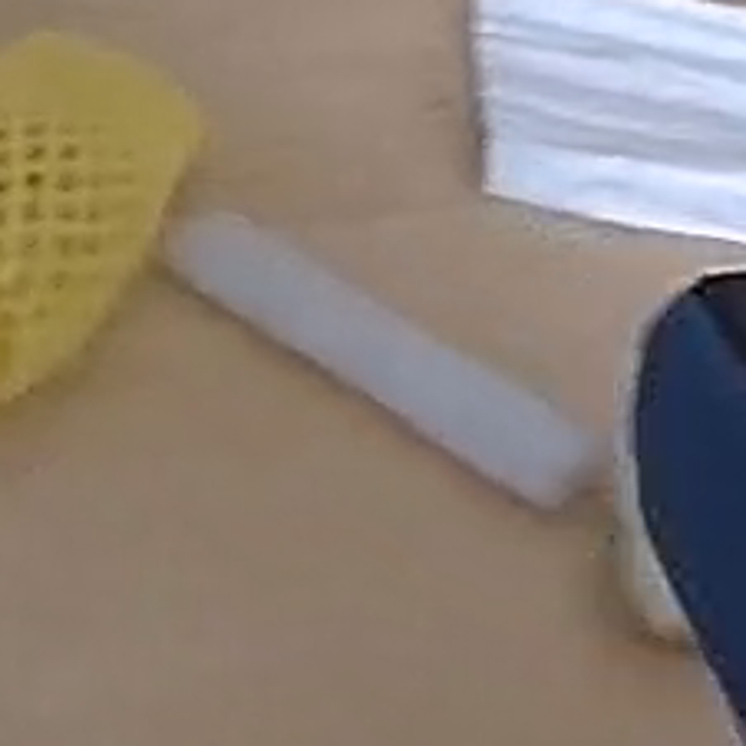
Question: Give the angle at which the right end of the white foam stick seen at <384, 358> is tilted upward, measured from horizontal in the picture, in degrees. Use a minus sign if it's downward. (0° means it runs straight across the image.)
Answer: -33

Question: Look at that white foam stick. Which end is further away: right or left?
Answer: The left end

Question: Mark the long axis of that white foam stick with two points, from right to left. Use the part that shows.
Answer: <590, 489> and <178, 223>

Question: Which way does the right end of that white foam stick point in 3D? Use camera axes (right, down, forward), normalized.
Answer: x=0.78, y=0.52, z=-0.34

